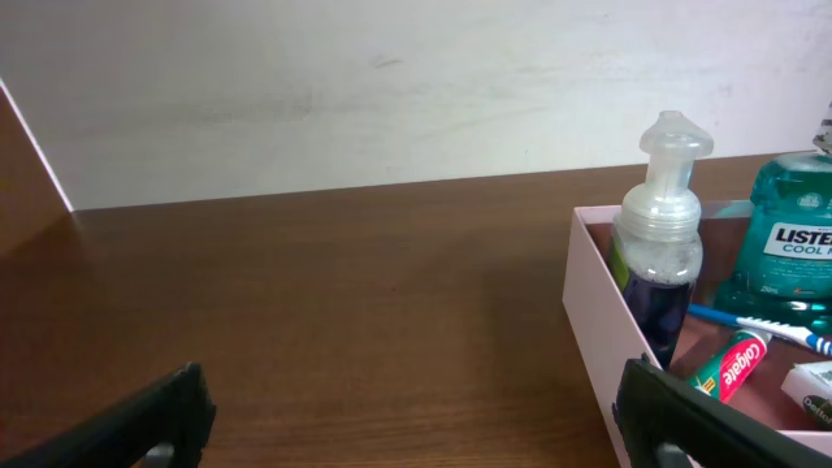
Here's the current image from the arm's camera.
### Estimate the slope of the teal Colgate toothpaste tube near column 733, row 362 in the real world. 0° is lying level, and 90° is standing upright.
2 degrees

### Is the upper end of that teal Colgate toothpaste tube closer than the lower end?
No

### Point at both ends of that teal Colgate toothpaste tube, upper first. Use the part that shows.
column 763, row 330 and column 704, row 394

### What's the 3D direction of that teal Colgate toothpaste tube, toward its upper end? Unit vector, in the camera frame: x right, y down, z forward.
(0.81, -0.34, 0.48)

